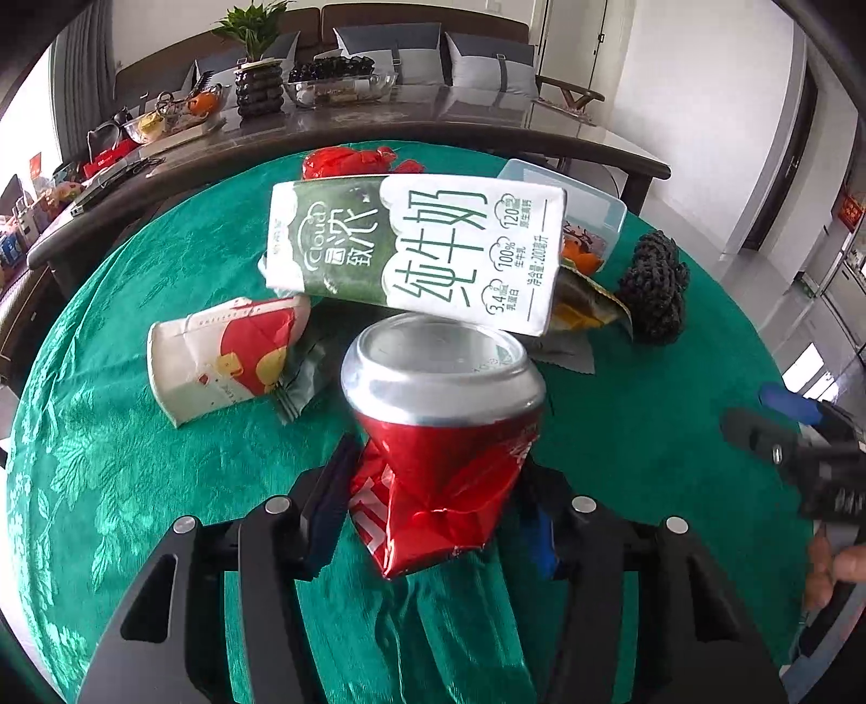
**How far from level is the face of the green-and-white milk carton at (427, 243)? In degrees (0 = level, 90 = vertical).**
59 deg

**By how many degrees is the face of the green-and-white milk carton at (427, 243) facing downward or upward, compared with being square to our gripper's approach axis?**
downward by 1 deg

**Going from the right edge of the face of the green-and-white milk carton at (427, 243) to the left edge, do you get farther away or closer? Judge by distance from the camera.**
farther away

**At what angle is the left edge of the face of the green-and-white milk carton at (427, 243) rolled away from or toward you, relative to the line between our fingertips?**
away from me by 22 deg

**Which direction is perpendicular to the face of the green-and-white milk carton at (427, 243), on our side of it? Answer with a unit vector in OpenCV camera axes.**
(-0.36, 0.23, -0.90)

